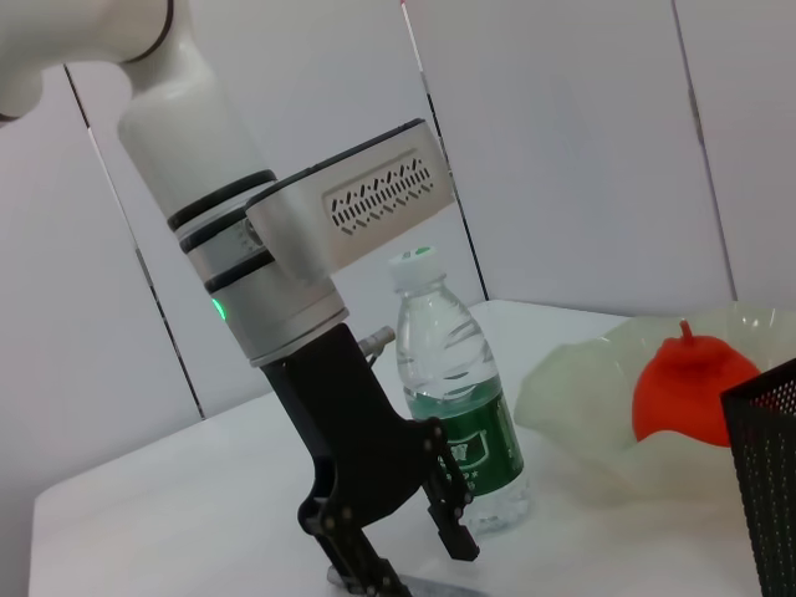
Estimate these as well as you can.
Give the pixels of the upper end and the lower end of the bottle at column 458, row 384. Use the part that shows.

column 404, row 253 and column 514, row 525

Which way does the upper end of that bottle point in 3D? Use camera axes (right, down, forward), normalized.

[-0.37, -0.92, -0.07]

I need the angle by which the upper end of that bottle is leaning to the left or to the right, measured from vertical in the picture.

22° left

